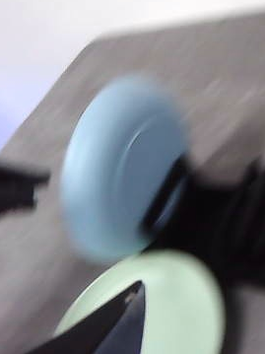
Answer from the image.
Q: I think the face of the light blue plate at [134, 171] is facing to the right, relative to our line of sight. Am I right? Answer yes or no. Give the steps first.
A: Normal (right, down, forward): (0.79, 0.26, -0.55)
Result: yes
